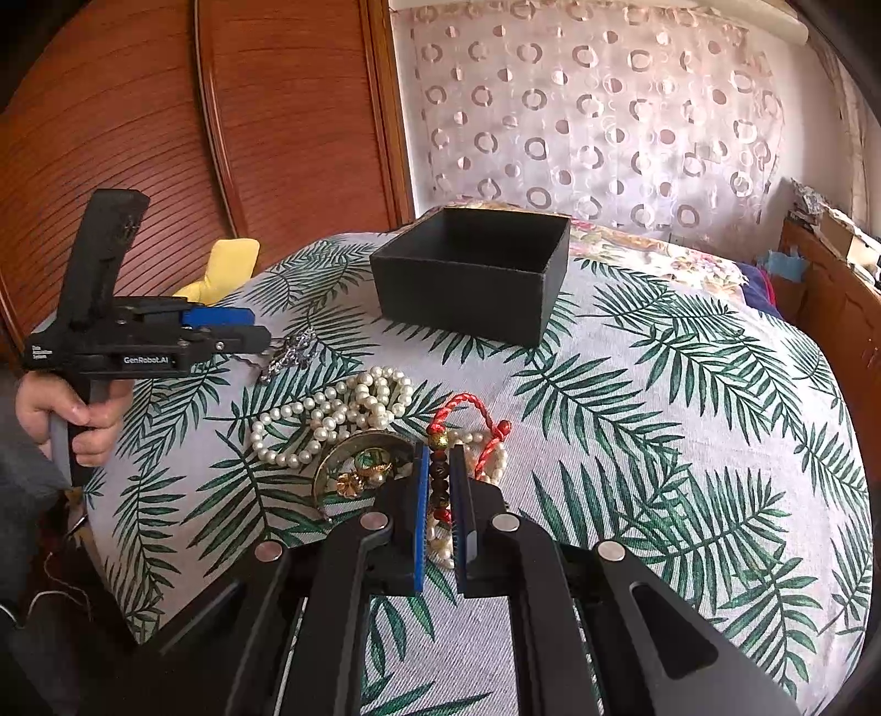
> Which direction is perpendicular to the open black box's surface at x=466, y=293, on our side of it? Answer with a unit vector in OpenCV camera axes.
(-0.45, 0.62, -0.65)
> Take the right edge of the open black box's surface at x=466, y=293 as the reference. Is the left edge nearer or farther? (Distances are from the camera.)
farther
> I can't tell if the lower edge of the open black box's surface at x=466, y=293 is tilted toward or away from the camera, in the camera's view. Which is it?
away
